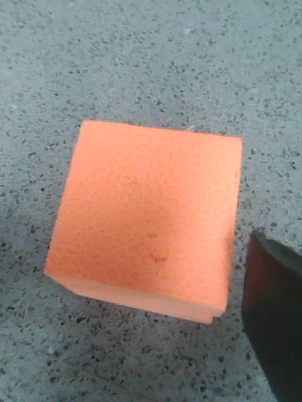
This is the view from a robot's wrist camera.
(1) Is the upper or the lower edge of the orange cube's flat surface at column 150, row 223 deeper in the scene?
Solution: The upper edge.
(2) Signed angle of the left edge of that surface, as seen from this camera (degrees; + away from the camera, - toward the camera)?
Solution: 3
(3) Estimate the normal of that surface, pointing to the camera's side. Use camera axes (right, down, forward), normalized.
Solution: x=-0.06, y=-0.32, z=-0.95
